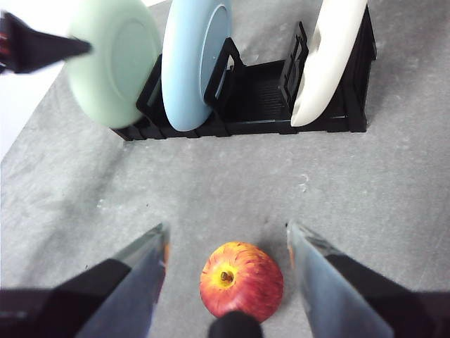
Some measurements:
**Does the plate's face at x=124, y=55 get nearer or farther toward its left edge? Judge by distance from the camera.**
Nearer.

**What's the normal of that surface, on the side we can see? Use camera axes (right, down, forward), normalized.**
[0.93, 0.18, -0.33]

